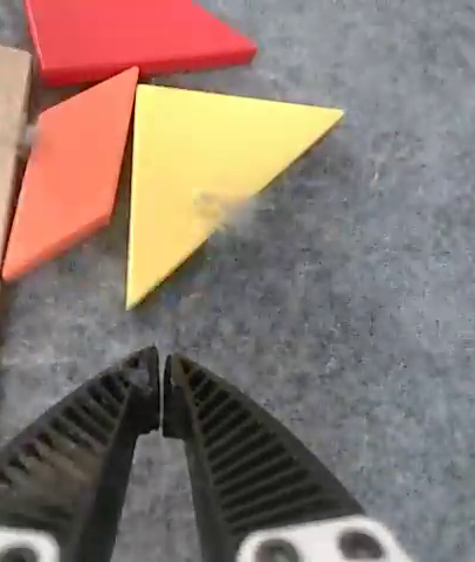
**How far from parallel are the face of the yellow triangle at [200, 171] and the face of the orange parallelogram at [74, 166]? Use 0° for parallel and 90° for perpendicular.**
3°.

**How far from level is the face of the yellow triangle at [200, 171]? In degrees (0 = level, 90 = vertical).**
2°.

